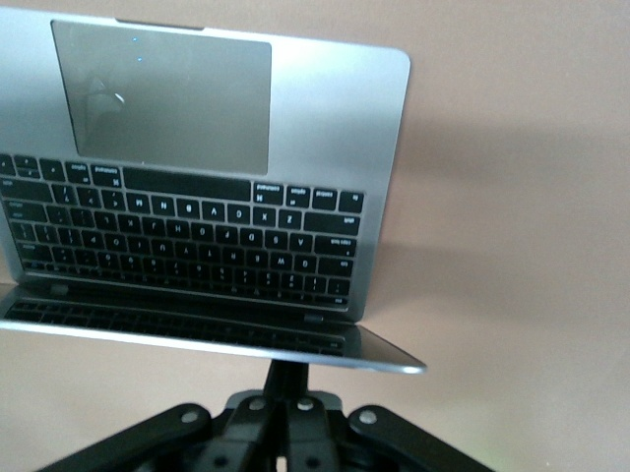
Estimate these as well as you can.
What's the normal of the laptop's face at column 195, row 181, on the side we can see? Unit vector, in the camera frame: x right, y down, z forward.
x=-0.07, y=0.45, z=-0.89

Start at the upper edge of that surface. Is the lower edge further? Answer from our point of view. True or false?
true

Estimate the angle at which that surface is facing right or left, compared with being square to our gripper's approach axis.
5° left

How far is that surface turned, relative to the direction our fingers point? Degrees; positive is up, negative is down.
-21

